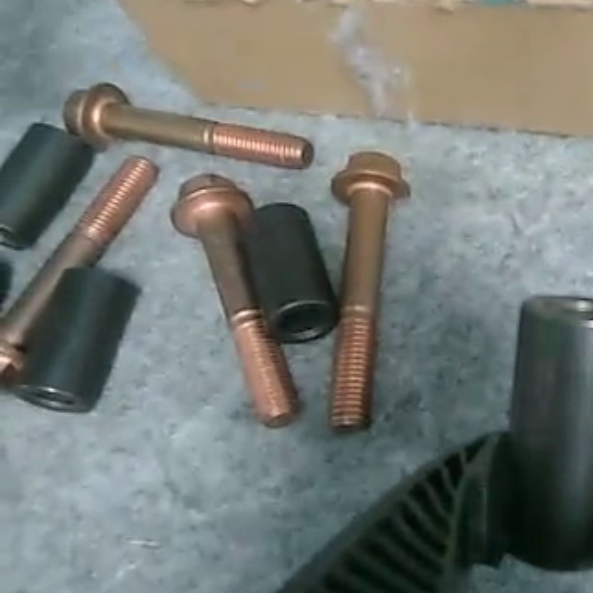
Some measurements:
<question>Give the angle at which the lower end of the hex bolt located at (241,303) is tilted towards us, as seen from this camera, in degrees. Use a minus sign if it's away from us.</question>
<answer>33</answer>
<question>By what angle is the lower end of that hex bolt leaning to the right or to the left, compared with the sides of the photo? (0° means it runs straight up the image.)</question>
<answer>19 degrees to the right</answer>
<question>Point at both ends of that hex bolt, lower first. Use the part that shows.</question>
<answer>(284,425) and (196,176)</answer>
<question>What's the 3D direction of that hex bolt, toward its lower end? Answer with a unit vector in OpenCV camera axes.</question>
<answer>(0.29, 0.80, -0.52)</answer>
